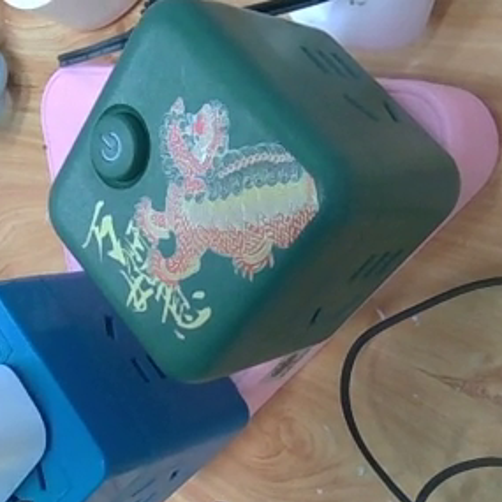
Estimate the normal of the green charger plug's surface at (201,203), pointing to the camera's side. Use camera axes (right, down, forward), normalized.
(-0.56, 0.07, -0.83)
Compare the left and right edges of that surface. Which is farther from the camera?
The left edge
